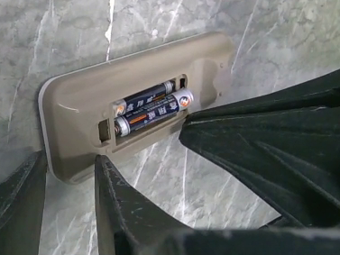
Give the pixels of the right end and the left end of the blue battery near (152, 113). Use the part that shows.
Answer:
(192, 95) and (113, 130)
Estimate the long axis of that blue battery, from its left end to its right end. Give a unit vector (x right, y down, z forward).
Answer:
(0.69, -0.35, 0.64)
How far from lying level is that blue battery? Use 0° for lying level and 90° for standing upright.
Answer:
5 deg
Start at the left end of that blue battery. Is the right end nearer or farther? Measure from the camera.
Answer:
Farther
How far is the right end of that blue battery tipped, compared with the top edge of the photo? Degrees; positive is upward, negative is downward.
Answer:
24
